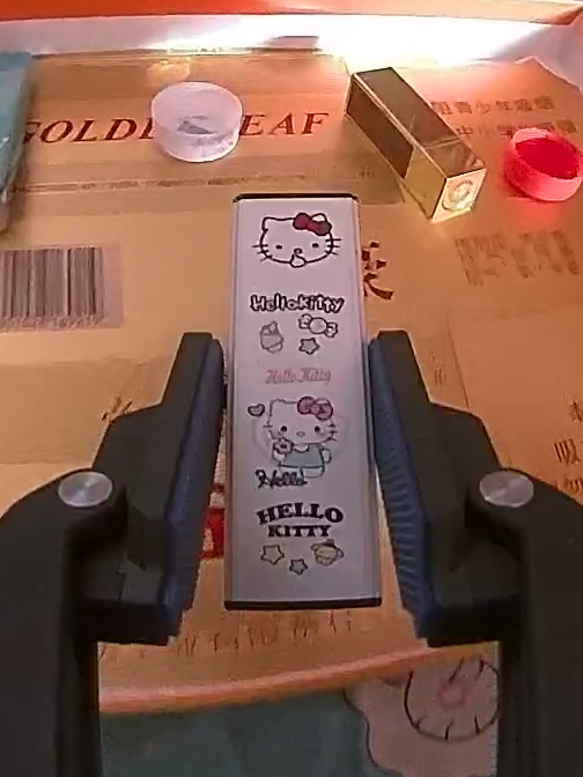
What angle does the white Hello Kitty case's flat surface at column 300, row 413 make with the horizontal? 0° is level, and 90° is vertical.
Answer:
11°.
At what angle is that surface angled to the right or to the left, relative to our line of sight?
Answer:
Right by 3°.
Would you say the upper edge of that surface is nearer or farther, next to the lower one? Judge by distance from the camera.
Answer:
Farther.
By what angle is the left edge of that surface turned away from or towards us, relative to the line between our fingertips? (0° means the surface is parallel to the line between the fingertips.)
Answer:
Towards by 2°.
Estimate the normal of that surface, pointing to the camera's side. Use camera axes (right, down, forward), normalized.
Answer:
(0.04, -0.29, -0.96)
